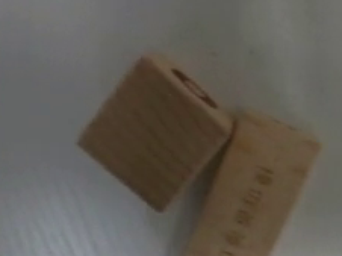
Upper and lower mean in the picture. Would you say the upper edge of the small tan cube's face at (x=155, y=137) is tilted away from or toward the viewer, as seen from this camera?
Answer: toward the viewer
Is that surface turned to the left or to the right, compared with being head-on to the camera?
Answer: to the left
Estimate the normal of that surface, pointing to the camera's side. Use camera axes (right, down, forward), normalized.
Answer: x=-0.15, y=0.14, z=-0.98
